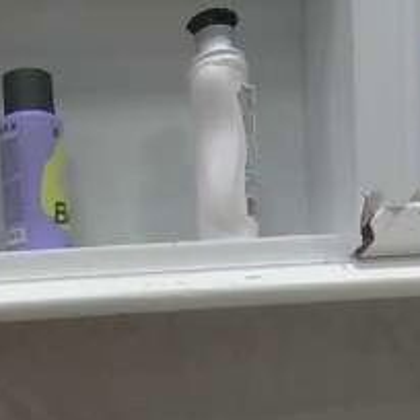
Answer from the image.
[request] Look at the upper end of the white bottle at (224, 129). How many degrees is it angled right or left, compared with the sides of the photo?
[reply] 3° left
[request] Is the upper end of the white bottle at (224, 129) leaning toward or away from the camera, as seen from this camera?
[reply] Away
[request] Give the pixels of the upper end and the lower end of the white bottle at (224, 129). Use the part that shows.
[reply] (217, 8) and (230, 238)
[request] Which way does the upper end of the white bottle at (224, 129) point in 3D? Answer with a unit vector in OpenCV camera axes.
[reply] x=-0.07, y=-0.96, z=0.26
